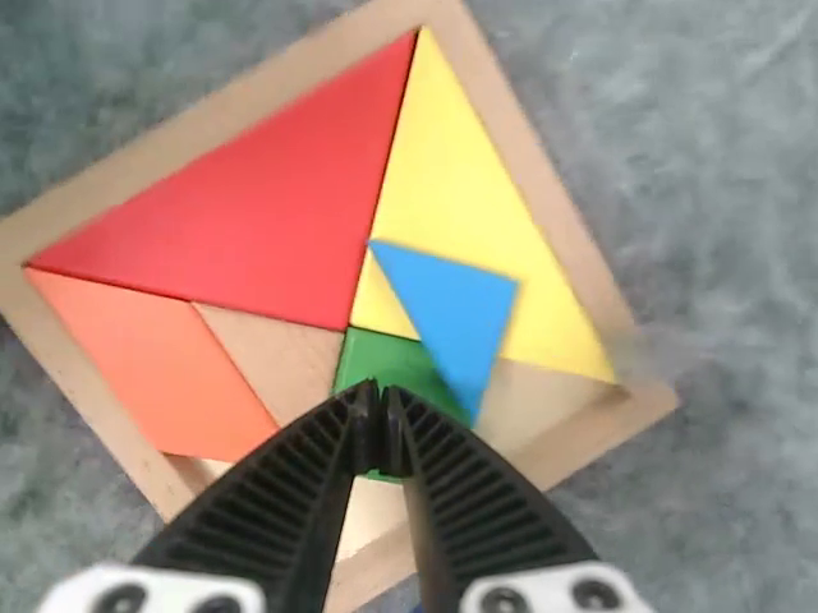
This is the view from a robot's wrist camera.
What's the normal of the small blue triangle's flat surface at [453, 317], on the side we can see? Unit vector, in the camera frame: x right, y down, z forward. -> [0.13, 0.16, -0.98]
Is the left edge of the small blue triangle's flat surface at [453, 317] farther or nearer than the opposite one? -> nearer
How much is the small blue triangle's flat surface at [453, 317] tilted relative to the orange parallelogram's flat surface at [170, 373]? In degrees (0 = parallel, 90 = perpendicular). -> 1 deg
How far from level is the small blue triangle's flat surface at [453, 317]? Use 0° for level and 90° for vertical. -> 4 deg
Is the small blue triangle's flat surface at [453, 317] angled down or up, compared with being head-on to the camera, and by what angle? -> down by 10 deg
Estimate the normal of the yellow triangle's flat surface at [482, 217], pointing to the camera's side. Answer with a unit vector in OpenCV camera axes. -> [0.14, 0.13, -0.98]
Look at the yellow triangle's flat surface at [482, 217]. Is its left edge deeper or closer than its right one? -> closer
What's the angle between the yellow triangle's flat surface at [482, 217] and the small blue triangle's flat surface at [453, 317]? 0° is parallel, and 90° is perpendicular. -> 2 deg
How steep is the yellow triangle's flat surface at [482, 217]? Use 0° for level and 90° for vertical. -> 3 deg
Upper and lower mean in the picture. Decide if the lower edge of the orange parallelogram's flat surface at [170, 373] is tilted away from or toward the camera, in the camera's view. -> away
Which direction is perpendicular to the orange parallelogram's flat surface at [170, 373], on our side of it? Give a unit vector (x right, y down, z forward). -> [0.12, 0.16, -0.98]
